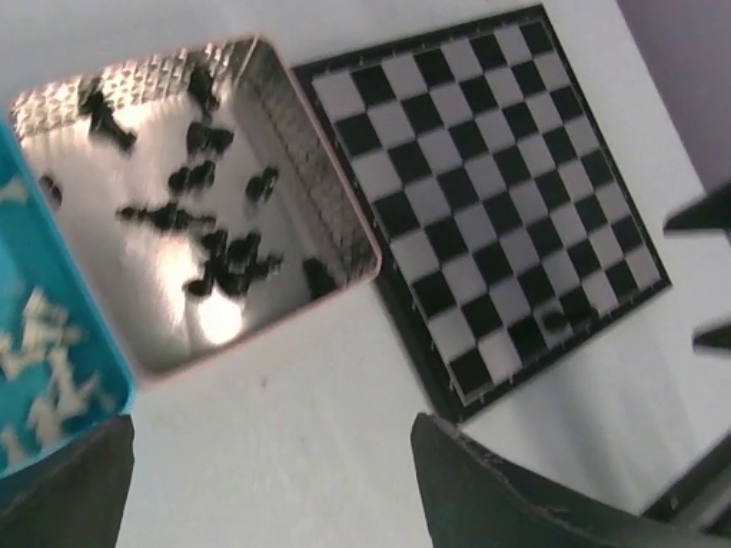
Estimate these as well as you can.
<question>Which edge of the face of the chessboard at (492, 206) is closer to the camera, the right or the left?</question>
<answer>left</answer>
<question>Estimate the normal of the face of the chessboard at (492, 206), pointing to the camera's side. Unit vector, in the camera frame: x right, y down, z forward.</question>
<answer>(0.49, -0.26, -0.83)</answer>
